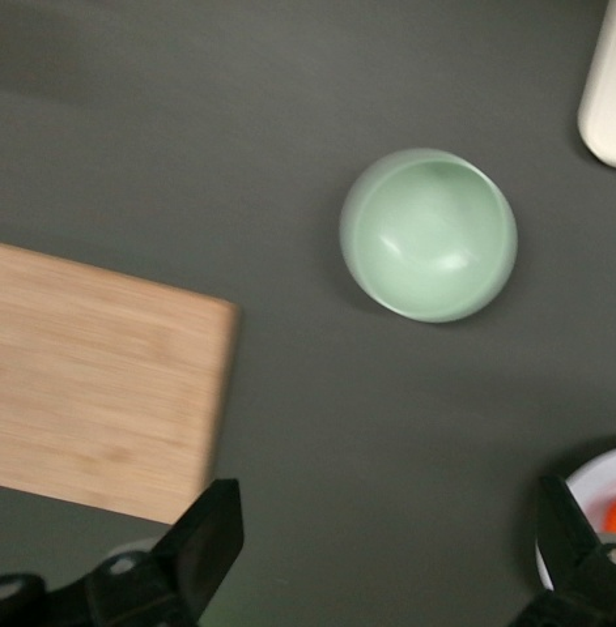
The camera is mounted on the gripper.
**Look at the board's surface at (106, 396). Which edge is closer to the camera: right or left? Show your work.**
Normal (right, down, forward): x=-0.22, y=0.18, z=-0.96
Result: right

